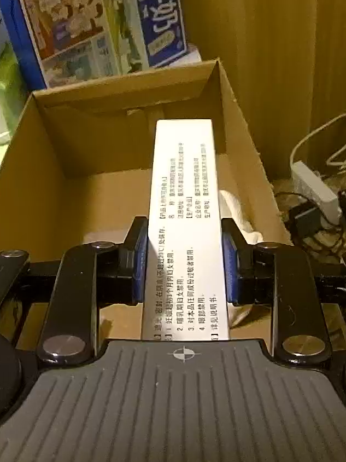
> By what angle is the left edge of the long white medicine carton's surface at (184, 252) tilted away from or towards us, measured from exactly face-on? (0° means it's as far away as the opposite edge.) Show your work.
Normal (right, down, forward): x=-0.06, y=-0.62, z=-0.78
Result: 3° away from us
